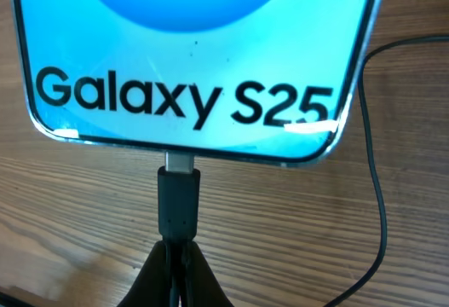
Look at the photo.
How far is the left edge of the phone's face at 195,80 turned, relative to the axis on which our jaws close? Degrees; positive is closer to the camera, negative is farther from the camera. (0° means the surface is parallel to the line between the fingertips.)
-10
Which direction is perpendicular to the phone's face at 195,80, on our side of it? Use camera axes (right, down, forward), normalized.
x=-0.01, y=0.33, z=-0.94
